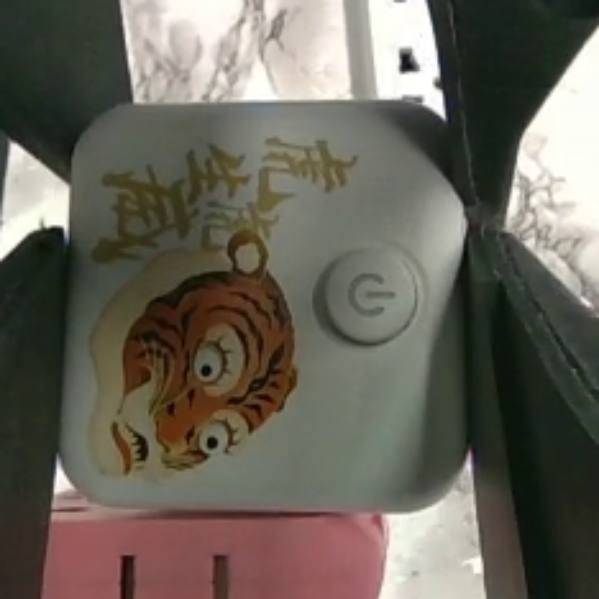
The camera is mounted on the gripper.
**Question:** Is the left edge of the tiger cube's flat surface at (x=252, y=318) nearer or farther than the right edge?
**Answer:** farther

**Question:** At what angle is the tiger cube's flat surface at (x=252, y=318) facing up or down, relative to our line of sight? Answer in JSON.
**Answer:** {"direction": "up", "degrees": 4}

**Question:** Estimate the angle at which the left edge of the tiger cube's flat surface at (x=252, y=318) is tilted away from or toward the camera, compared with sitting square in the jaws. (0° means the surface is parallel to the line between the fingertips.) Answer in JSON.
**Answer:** {"direction": "away", "degrees": 3}

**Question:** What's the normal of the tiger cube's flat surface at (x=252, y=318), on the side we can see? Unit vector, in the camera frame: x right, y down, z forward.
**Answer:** (-0.10, -0.09, -0.99)

